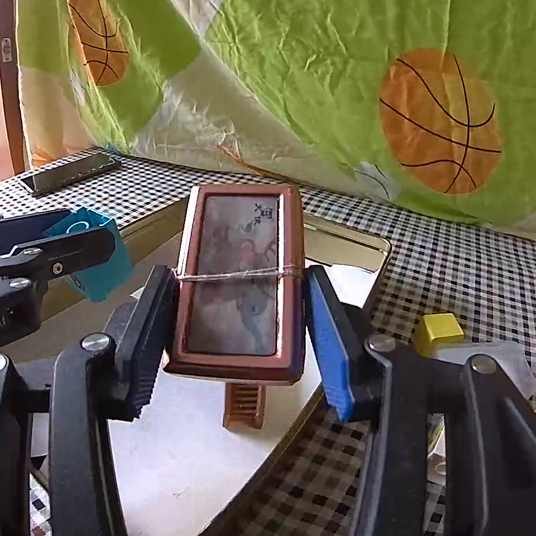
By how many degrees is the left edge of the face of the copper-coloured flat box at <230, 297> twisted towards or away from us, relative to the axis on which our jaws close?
5 degrees away.
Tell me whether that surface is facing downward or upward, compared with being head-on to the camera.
Up.
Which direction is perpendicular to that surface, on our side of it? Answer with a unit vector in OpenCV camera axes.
(-0.01, -0.43, -0.90)
